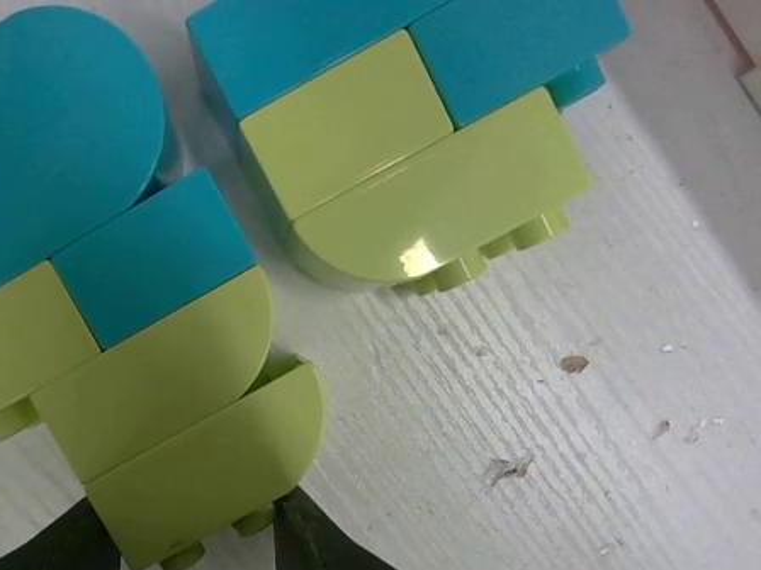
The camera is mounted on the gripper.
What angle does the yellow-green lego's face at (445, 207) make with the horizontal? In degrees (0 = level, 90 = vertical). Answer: 1 degree
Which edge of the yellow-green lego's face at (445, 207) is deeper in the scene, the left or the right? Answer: right
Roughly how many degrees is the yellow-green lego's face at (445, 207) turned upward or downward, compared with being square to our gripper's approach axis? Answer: 42 degrees up
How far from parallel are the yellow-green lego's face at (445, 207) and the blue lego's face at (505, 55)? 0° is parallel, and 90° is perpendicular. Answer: 0 degrees
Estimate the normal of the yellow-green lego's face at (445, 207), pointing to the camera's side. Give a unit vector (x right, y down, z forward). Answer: [0.17, -0.04, -0.98]
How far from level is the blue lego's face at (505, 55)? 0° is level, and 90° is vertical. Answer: 1 degree
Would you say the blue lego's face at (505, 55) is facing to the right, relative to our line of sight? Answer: yes
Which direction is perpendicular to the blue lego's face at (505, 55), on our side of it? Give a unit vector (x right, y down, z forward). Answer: [0.16, -0.04, -0.99]
